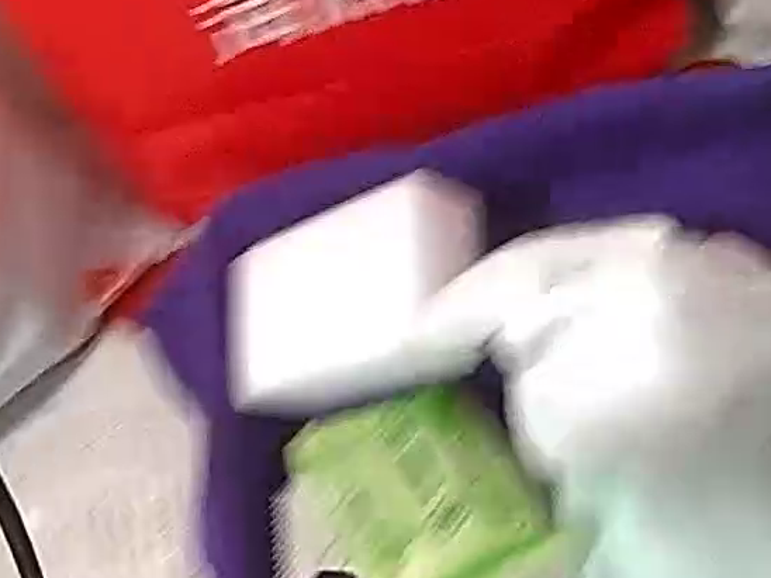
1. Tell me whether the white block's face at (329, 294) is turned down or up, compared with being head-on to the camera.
Up.
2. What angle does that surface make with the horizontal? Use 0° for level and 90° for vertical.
30°.
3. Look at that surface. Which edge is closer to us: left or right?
Right.
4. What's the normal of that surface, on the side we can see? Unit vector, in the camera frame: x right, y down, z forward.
x=-0.65, y=-0.19, z=-0.73
